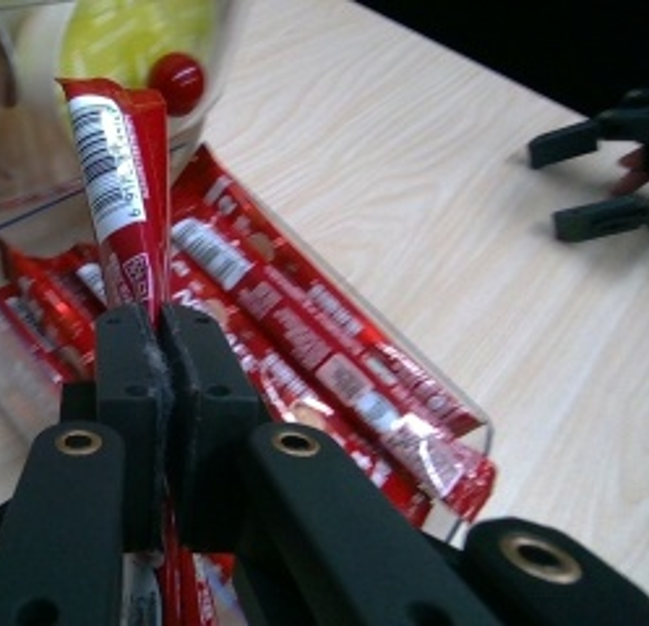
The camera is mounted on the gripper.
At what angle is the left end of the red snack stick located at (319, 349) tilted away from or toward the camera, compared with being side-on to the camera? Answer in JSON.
{"direction": "away", "degrees": 4}
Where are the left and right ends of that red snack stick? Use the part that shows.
(183, 217) and (485, 508)
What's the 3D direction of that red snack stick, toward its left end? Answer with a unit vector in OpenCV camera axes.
(-0.71, -0.70, 0.09)
